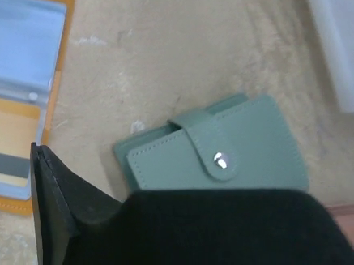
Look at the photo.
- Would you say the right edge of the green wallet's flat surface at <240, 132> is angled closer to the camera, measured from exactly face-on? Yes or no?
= no
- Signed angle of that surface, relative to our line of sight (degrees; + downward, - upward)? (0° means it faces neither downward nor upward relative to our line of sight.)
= -1
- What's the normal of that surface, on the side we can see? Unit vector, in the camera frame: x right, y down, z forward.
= (0.43, 0.00, -0.90)
